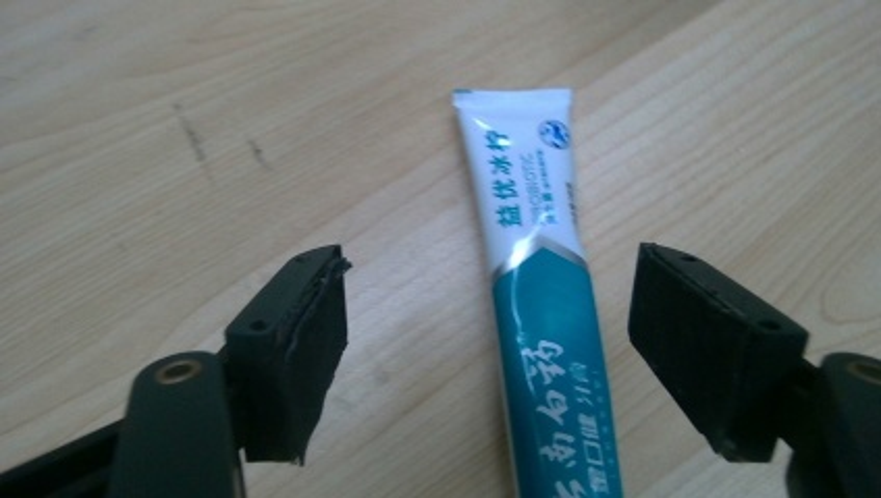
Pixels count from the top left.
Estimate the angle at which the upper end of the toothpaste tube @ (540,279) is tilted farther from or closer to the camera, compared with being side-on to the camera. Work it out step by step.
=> Ends: upper (504,79); lower (579,497)
Axis, lower to upper (right, down, forward): x=-0.10, y=-0.94, z=0.32
Result: 16° farther
